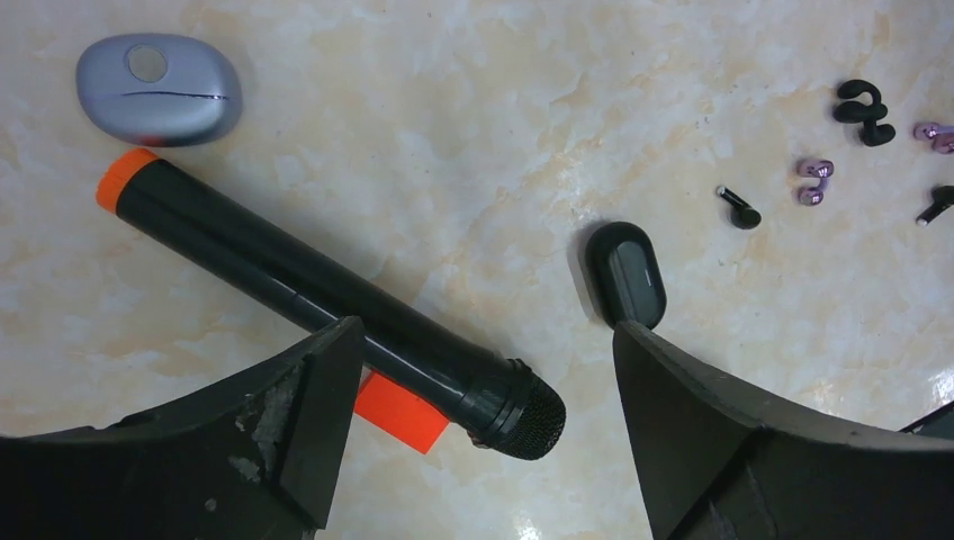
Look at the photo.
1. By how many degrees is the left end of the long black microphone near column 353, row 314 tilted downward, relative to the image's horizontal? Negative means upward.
-31
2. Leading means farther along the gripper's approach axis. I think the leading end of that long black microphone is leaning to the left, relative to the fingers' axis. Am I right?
yes
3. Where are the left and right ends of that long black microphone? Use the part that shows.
column 111, row 166 and column 558, row 438
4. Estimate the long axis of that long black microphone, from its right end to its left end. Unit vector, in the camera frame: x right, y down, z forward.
(-0.83, -0.54, -0.15)
